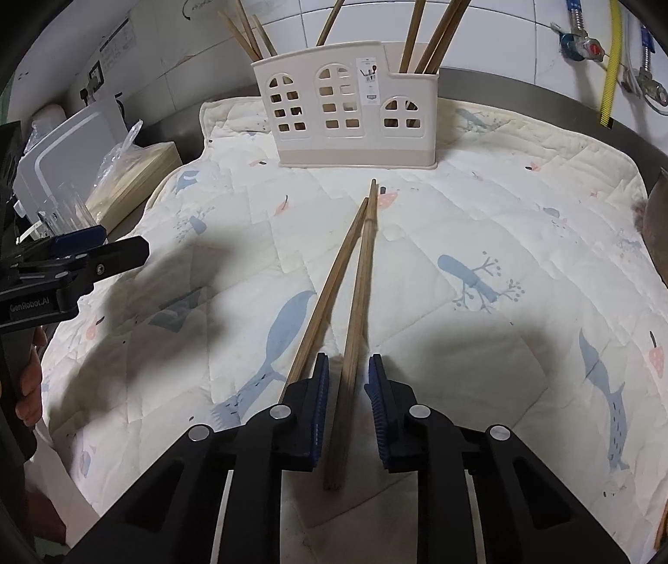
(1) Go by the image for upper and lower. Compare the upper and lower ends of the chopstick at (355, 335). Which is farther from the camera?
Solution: the upper end
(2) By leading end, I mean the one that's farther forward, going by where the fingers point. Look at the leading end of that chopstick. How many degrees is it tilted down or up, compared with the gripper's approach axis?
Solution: up by 37°
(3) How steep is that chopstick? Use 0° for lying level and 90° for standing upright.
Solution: 0°
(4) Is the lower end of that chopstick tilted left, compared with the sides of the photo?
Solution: yes
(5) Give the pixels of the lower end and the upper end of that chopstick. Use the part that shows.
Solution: (331, 490) and (375, 179)
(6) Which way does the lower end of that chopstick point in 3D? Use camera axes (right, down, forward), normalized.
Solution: x=-0.17, y=0.75, z=-0.64
